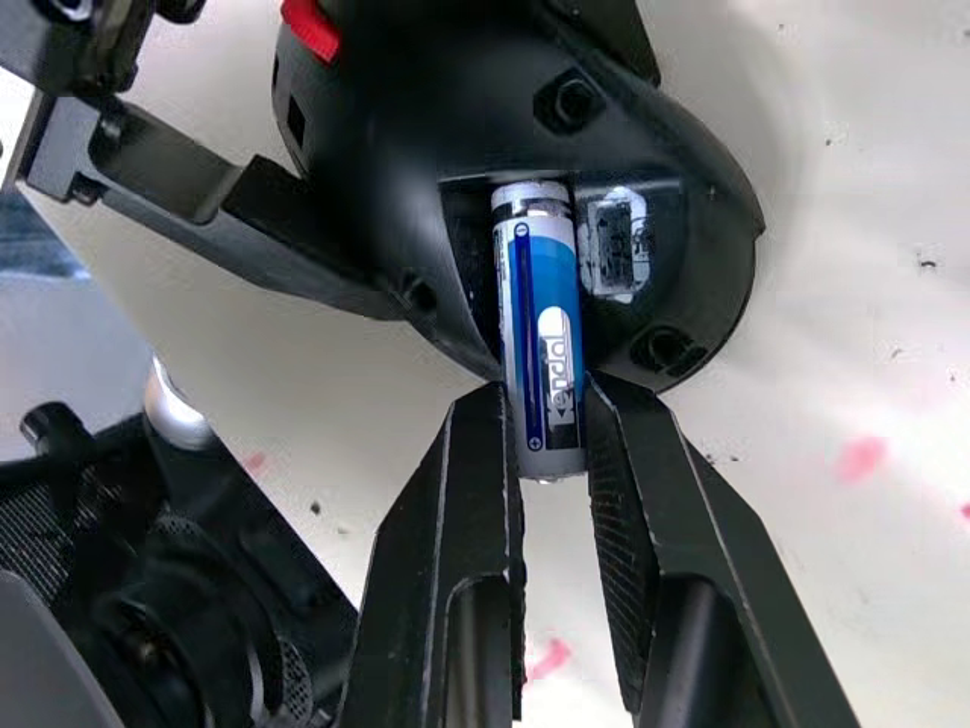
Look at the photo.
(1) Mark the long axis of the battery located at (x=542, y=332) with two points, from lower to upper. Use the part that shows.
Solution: (x=553, y=480) and (x=531, y=181)
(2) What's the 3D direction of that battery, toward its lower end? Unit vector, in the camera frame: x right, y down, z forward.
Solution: x=0.06, y=1.00, z=-0.07
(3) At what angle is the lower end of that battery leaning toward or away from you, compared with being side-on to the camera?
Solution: 7° toward
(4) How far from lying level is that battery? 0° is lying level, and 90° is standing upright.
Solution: 14°
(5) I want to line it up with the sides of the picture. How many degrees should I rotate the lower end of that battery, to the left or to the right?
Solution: turn it 4° left
